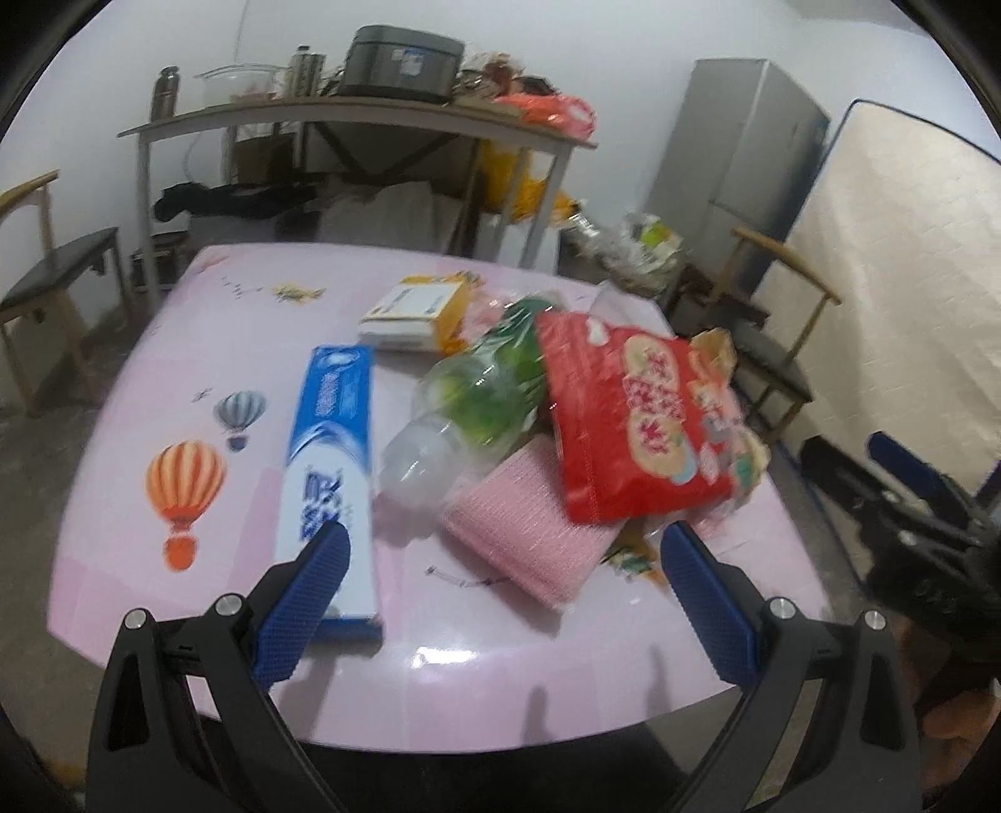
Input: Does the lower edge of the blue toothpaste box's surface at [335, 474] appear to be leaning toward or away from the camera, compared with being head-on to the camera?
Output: toward
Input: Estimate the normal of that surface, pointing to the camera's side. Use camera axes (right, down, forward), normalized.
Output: x=0.24, y=-0.77, z=-0.60
